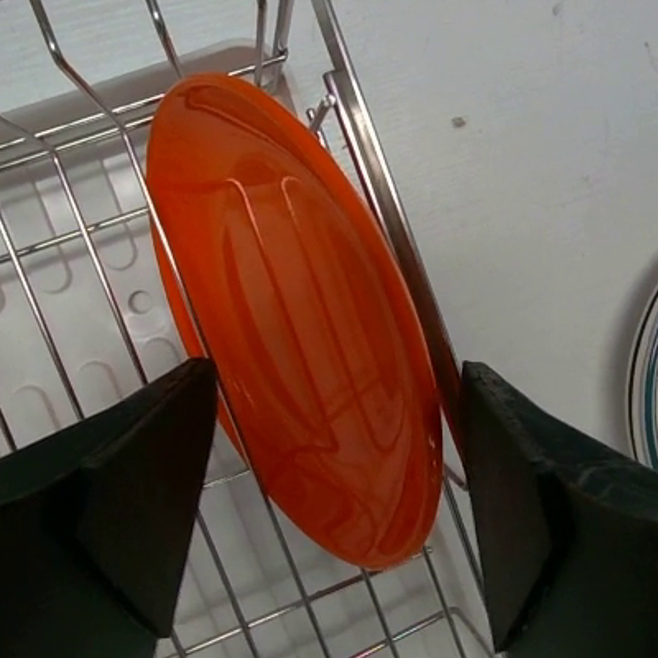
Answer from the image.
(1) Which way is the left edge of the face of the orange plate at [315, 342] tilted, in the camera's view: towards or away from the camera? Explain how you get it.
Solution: Normal (right, down, forward): x=-0.72, y=0.31, z=-0.62
Result: Away from the camera
